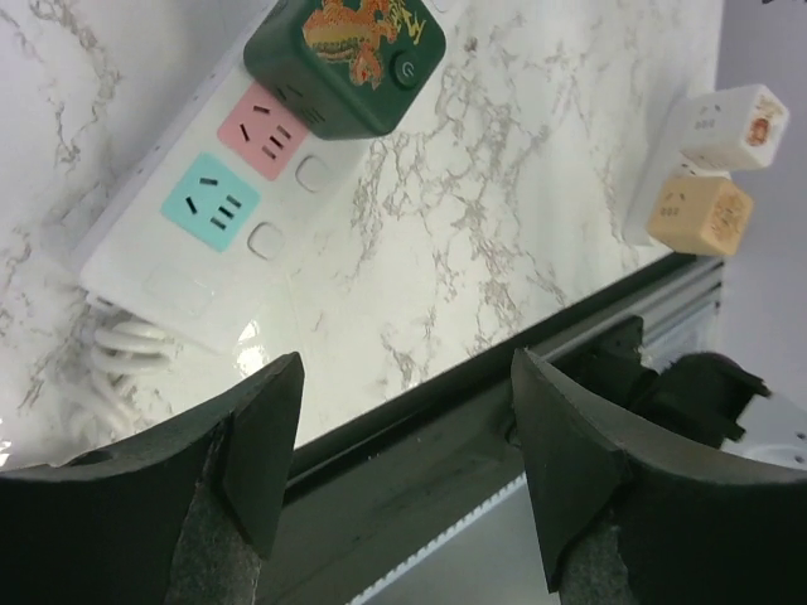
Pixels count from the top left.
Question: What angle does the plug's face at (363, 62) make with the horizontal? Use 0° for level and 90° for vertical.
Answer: 2 degrees

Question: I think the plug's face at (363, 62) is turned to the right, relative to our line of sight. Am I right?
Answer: Yes

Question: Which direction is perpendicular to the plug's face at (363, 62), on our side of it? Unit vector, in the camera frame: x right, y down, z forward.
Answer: [0.57, 0.21, -0.79]

